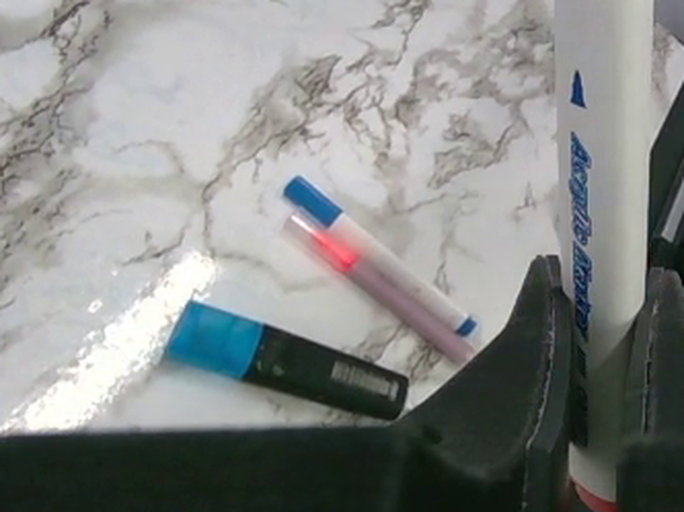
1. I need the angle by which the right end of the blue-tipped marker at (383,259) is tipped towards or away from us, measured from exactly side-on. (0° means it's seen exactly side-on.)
1° towards
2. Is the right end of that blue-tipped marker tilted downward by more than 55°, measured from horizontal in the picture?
no
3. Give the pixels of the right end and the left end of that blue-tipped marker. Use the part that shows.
(474,331) and (289,183)
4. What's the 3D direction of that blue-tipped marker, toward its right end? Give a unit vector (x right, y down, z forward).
x=0.76, y=0.64, z=-0.06
